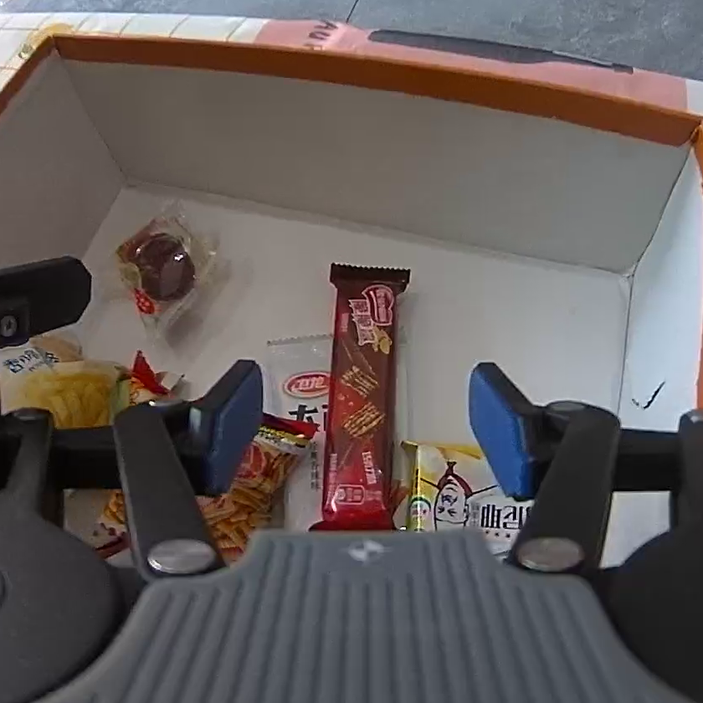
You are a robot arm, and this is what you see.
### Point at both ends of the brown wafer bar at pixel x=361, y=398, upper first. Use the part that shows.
x=367, y=265 and x=356, y=530

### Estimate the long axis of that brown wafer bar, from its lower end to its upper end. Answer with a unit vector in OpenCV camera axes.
[0.05, -0.92, 0.38]

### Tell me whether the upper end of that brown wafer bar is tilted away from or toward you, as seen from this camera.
away from me

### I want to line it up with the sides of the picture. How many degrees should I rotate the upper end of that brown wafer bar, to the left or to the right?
turn it to the left by 2 deg

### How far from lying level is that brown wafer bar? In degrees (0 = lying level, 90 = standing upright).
1 deg

